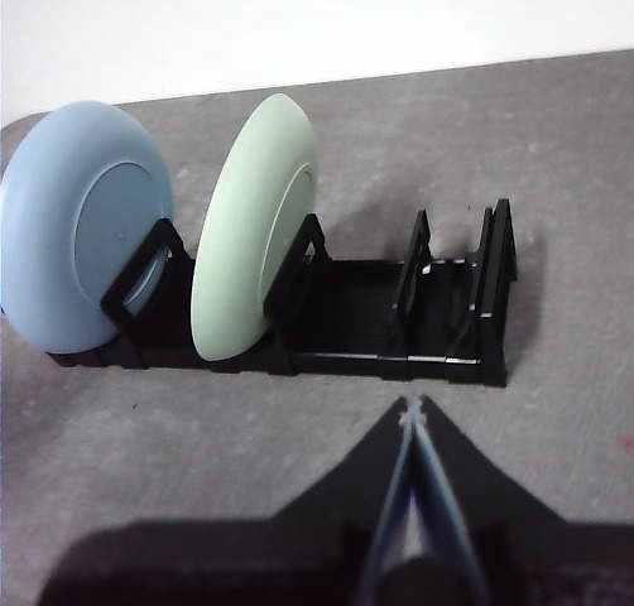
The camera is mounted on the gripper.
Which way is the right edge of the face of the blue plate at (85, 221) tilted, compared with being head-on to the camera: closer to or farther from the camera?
farther from the camera
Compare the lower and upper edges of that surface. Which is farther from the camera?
the lower edge
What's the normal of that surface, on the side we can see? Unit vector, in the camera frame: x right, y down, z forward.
[0.94, 0.22, -0.27]
